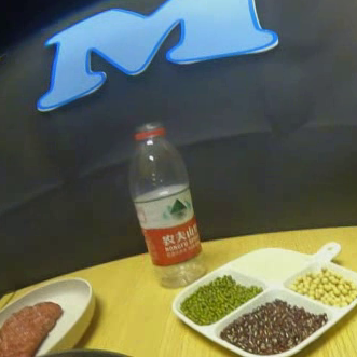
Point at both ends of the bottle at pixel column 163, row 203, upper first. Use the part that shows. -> column 146, row 124 and column 186, row 284
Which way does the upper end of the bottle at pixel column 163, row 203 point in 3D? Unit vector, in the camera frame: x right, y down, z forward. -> (-0.22, -0.97, -0.01)
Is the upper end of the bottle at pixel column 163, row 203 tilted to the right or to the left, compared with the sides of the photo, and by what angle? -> 14 degrees left
